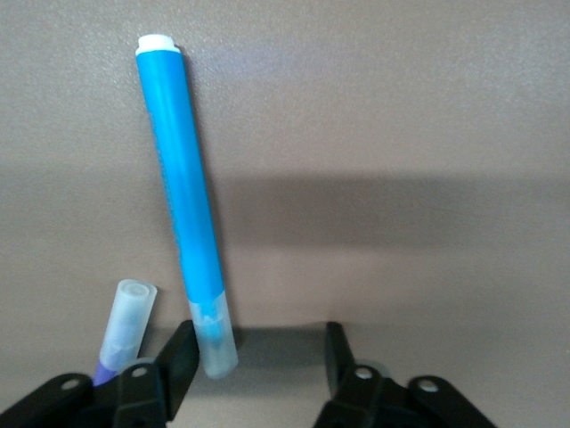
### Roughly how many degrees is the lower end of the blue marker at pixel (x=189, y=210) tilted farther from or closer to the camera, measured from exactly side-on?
farther by 10°

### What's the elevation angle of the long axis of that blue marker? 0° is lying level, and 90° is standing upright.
1°

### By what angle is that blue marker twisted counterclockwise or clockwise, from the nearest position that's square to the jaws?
CCW by 7°

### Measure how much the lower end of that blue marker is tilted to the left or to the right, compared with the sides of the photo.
right by 11°

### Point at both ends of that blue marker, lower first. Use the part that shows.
(x=223, y=376) and (x=154, y=34)

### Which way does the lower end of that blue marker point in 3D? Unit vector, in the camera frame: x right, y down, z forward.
(0.14, 0.97, 0.20)

